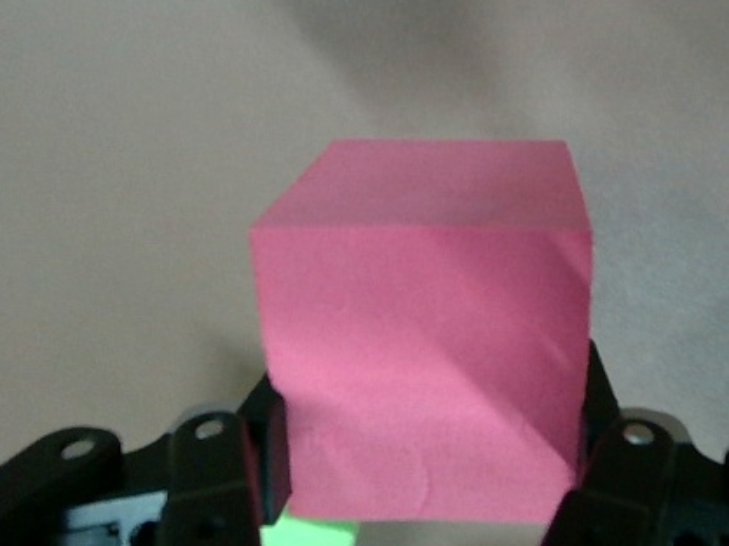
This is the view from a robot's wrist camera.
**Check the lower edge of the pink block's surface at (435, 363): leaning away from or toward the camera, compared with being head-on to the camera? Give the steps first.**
Normal (right, down, forward): x=-0.18, y=0.41, z=-0.89
Result: Away.

